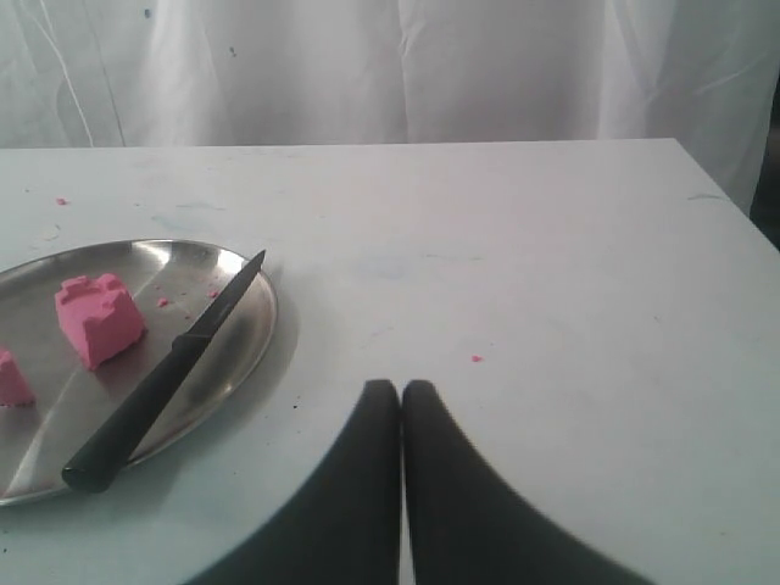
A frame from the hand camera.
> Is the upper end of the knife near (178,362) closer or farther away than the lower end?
farther away
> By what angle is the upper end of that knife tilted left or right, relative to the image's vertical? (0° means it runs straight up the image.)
right by 38 degrees
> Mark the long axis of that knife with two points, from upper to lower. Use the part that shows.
(265,251) and (78,491)
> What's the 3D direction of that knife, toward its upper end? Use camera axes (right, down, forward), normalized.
x=0.16, y=-0.50, z=0.85
